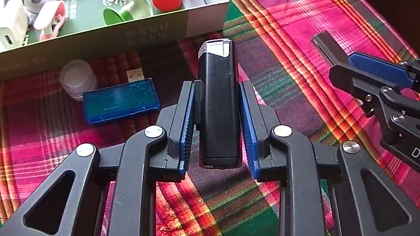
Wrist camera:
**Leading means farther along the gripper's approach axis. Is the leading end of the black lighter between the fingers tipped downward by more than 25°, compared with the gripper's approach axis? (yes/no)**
No.

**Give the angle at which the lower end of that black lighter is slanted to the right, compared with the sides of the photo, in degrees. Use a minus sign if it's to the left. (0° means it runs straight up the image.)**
1

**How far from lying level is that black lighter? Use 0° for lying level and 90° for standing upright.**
7°.

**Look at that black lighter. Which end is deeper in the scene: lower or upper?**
The upper end.

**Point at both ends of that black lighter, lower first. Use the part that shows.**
(221, 169) and (219, 39)

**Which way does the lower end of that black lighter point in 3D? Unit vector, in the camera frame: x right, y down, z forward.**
x=0.00, y=0.97, z=-0.25

